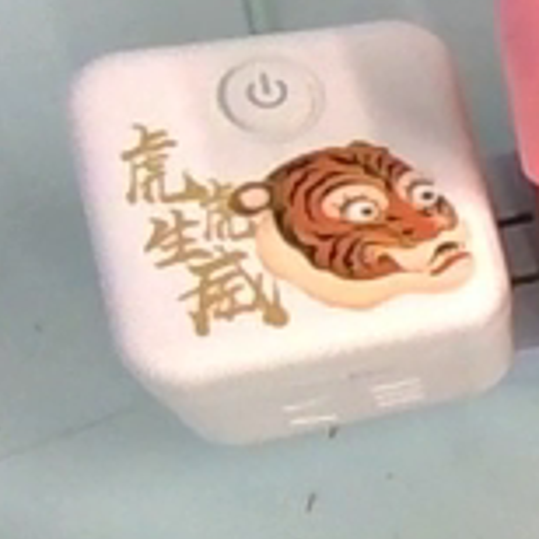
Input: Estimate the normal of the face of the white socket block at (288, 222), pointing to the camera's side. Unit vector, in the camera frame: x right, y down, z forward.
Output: (-0.14, -0.27, -0.95)
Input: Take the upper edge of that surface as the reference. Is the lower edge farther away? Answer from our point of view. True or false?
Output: False
